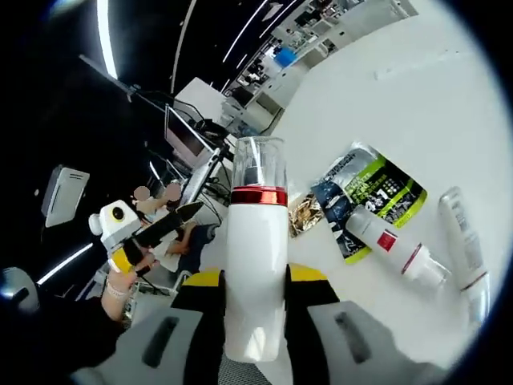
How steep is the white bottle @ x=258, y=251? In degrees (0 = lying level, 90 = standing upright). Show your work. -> Ends: upper x=264, y=137; lower x=249, y=362
Axis, lower to upper (right, down, forward): x=0.06, y=-0.97, z=0.24
Up: x=-0.75, y=-0.52, z=-0.40
Result: 21°.
